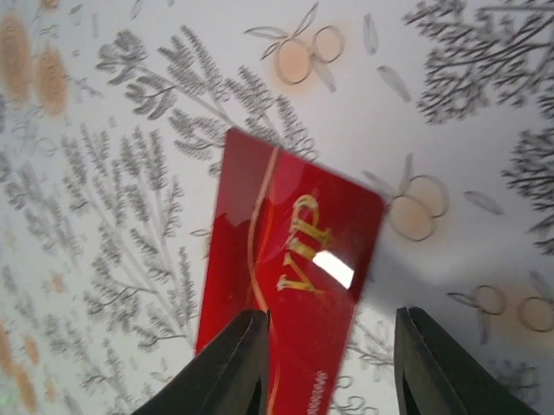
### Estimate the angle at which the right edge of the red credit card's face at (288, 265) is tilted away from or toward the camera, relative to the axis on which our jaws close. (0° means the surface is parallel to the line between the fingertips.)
Toward by 34°.

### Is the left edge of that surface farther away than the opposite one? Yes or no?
Yes.

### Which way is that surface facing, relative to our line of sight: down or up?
Down.

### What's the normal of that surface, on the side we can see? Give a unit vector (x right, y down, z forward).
(-0.67, 0.19, -0.71)

